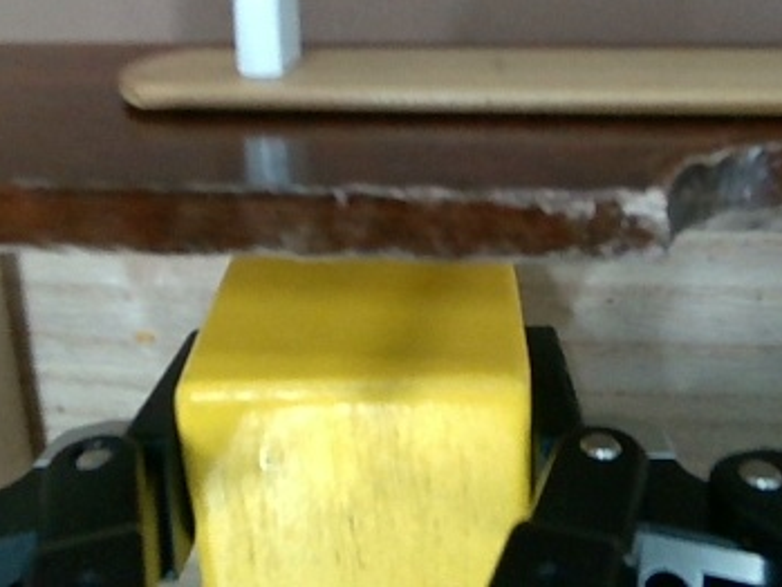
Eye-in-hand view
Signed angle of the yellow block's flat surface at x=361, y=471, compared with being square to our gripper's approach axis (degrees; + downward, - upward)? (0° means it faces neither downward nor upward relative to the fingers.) 8
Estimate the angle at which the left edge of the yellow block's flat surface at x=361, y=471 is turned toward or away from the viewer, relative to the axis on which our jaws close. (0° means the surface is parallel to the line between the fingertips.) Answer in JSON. {"direction": "away", "degrees": 2}
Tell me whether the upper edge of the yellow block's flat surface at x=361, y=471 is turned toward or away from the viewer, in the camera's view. toward
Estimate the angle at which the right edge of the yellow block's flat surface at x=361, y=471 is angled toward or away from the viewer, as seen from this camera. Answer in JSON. {"direction": "toward", "degrees": 7}
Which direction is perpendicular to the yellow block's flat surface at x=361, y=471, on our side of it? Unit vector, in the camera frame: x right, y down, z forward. (-0.06, 0.50, -0.86)
